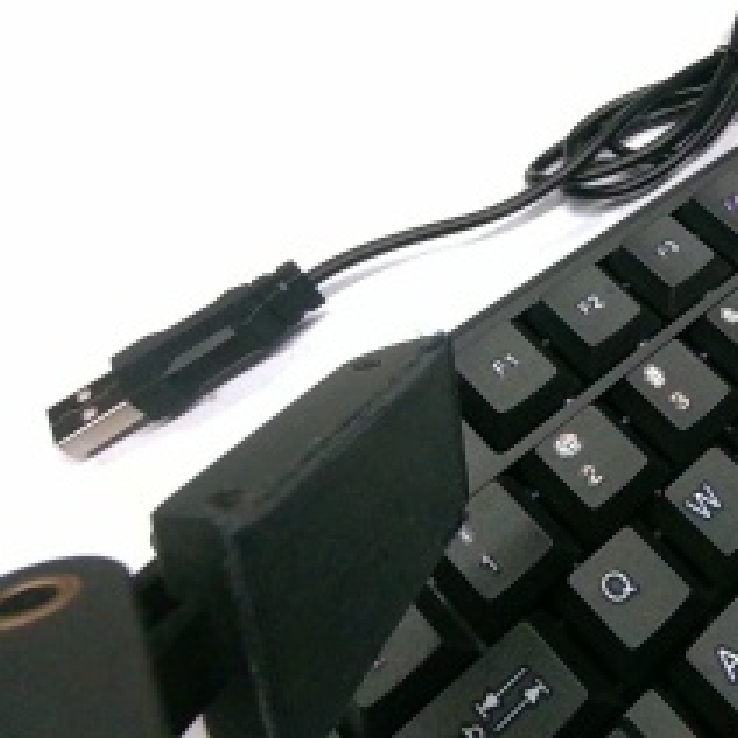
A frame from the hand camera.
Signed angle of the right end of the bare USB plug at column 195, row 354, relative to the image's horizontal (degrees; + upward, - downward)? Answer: 32
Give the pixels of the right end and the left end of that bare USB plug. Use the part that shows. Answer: column 311, row 280 and column 56, row 441
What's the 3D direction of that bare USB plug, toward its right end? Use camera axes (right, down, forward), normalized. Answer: (0.79, -0.62, 0.05)
